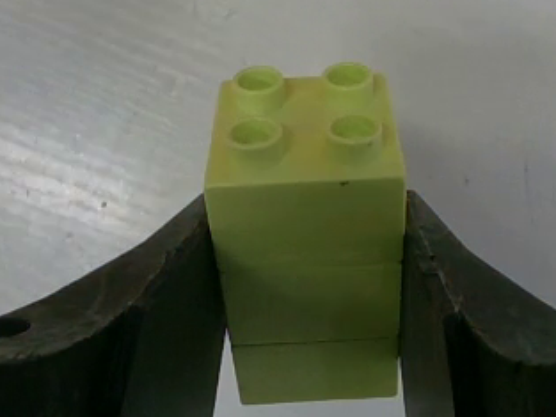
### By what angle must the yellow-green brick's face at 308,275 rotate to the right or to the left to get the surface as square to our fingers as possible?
Turn it left by 4°.

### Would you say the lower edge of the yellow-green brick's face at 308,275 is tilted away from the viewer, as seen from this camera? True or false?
True.

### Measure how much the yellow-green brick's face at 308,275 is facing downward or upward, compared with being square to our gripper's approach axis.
Up by 18°.

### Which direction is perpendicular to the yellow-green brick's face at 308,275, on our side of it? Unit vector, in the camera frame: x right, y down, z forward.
[-0.02, 0.63, -0.77]

